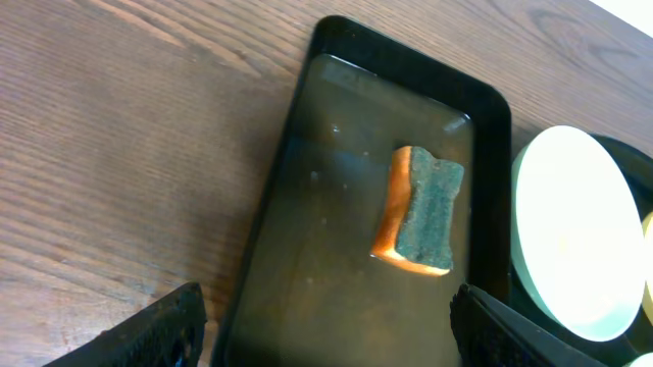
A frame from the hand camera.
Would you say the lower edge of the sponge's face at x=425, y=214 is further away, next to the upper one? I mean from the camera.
no

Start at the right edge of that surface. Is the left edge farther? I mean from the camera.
no

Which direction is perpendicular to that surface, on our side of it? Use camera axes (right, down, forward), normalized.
(0.29, -0.26, -0.92)

